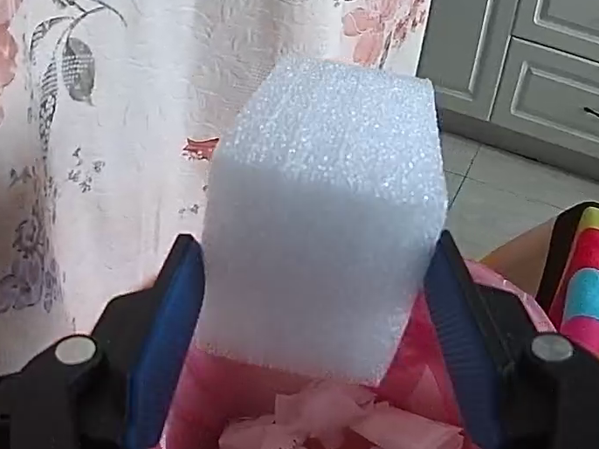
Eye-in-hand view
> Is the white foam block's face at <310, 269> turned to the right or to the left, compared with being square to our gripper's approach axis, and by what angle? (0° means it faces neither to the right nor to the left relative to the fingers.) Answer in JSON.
{"direction": "left", "degrees": 6}
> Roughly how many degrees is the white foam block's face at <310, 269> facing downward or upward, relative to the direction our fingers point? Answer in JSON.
{"direction": "down", "degrees": 4}
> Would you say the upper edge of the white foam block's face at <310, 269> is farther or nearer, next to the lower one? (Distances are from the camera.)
nearer
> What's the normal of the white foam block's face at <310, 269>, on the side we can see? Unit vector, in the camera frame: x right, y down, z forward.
(-0.12, 0.51, -0.85)
